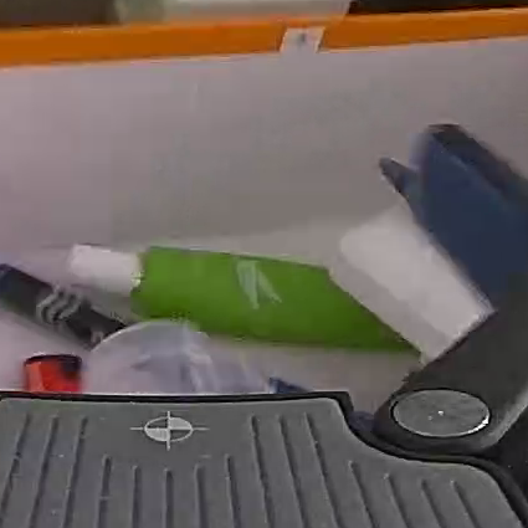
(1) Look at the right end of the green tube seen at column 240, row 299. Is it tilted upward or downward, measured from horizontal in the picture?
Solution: down
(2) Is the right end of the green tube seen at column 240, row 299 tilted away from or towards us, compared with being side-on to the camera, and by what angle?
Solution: 9° away
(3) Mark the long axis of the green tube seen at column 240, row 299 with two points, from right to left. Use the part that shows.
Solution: column 412, row 332 and column 70, row 258
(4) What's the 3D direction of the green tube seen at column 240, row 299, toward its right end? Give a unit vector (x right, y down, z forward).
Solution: [0.96, 0.22, 0.17]
